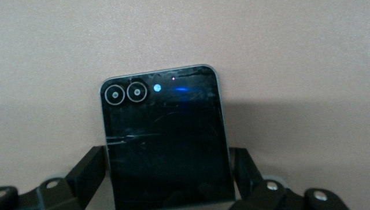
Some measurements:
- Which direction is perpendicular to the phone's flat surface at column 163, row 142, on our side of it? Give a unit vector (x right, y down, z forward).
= (-0.02, 0.10, -0.99)
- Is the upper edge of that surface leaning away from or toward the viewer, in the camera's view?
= Toward the viewer.
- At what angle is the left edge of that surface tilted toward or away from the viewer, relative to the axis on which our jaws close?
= Away from the viewer by 1 deg.
